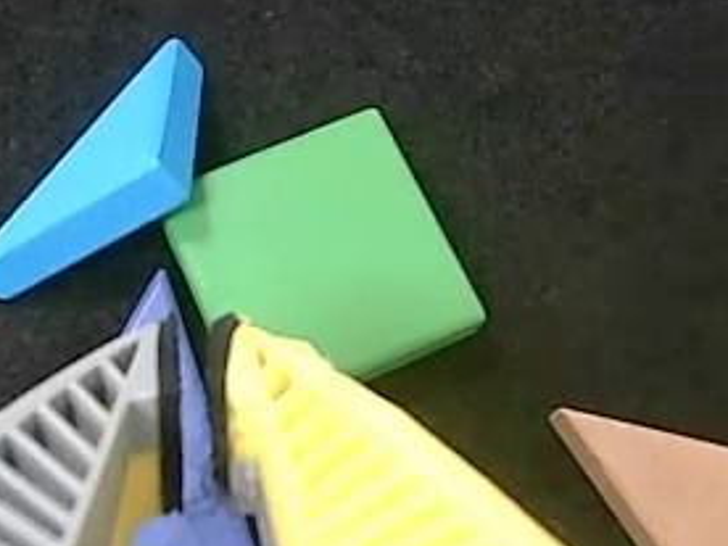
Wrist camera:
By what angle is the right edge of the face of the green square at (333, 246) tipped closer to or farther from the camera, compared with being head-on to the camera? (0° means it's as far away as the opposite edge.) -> 4° farther from the camera
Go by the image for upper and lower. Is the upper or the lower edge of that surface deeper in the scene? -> the upper edge
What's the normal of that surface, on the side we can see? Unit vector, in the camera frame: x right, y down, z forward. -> x=0.09, y=-0.30, z=-0.95
